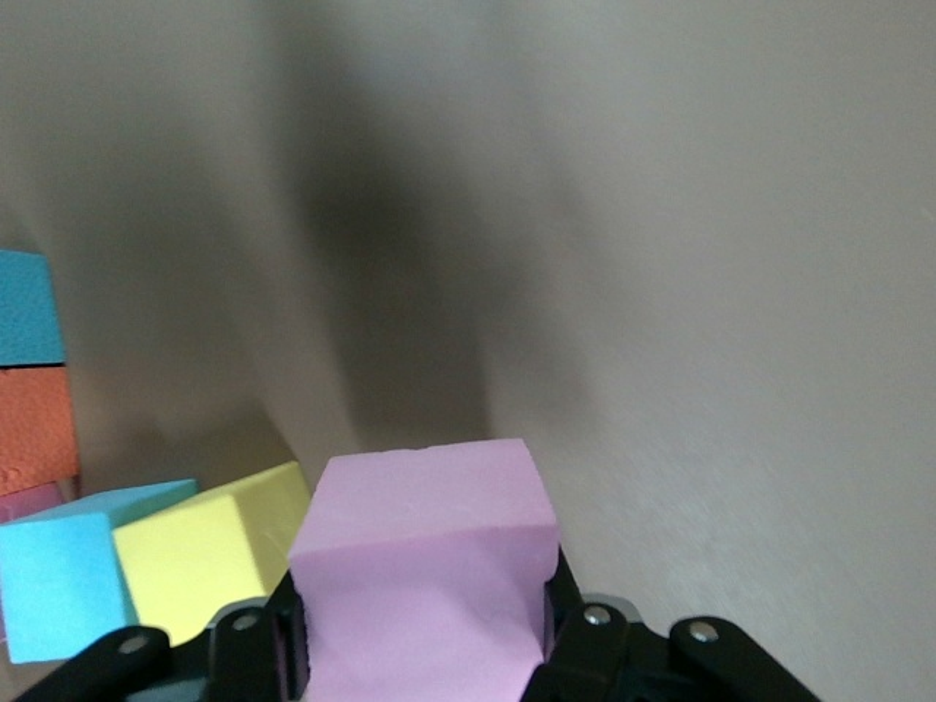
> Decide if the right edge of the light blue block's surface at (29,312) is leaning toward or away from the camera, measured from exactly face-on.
Away
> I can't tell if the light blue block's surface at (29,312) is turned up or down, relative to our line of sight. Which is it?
Up
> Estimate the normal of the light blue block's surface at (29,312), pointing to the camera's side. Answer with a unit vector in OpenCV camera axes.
[0.96, -0.22, -0.17]
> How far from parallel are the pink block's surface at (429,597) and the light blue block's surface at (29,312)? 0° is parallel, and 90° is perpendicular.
78 degrees
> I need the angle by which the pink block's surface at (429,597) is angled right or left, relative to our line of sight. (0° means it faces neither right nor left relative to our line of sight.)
Right by 1 degree
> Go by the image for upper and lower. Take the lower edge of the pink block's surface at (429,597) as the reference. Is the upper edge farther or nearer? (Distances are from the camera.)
Nearer
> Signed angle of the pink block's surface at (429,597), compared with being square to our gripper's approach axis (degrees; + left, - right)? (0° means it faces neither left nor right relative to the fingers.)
-4
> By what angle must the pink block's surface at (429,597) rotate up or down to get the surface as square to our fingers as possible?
Turn it up by 4 degrees
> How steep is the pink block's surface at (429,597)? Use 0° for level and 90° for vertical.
17 degrees
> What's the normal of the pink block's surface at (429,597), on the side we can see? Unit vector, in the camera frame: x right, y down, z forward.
[0.08, 0.18, -0.98]
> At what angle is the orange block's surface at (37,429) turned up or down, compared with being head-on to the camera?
Up by 8 degrees
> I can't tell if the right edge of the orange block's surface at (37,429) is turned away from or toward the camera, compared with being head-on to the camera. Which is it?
Away
